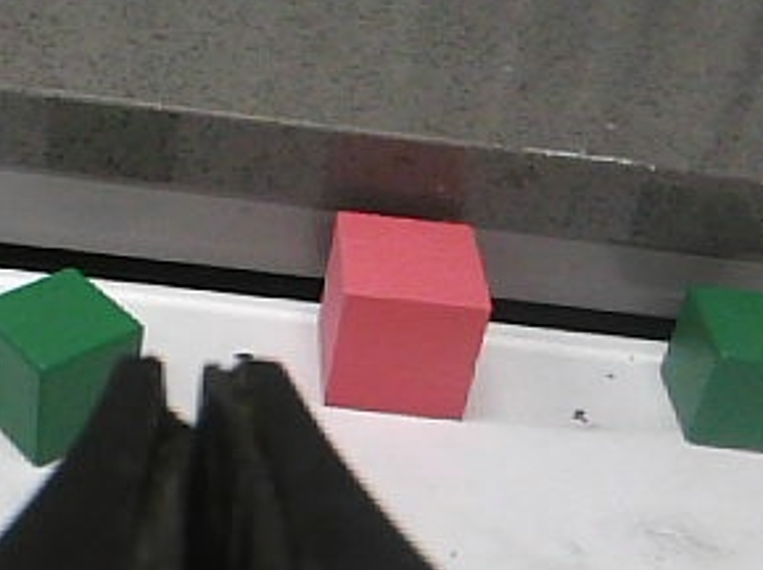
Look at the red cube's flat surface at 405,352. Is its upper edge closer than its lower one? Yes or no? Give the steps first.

Normal (right, down, forward): x=0.04, y=0.61, z=-0.79
Result: Yes

